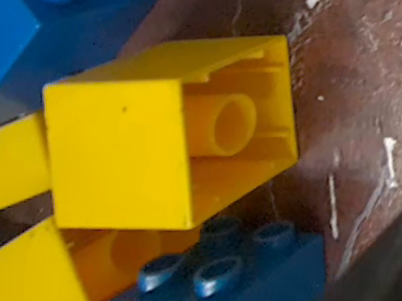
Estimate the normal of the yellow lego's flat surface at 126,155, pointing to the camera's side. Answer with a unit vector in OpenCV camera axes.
[-0.70, 0.32, -0.64]
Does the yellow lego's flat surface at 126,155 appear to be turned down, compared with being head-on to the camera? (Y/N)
Y
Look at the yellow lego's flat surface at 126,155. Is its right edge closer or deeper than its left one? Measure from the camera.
closer
